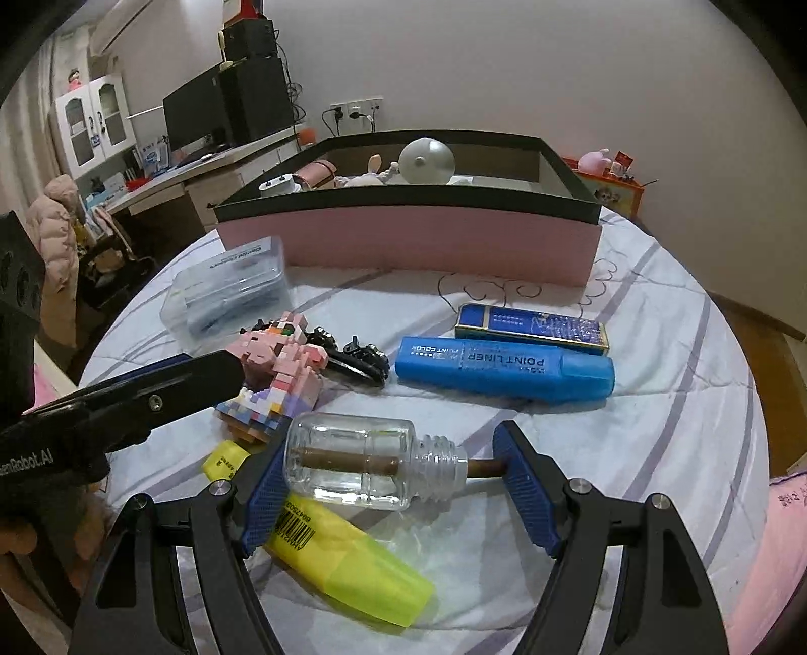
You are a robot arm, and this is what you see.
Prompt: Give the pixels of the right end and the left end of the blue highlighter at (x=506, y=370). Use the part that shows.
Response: (x=614, y=384) and (x=396, y=355)

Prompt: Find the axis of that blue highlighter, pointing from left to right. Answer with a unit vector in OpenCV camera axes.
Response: (0.95, 0.11, -0.30)

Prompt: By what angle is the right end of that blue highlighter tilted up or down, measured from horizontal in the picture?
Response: 8° down

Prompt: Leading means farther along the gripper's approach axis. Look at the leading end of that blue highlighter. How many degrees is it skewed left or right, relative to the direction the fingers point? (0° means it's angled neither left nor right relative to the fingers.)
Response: 71° left

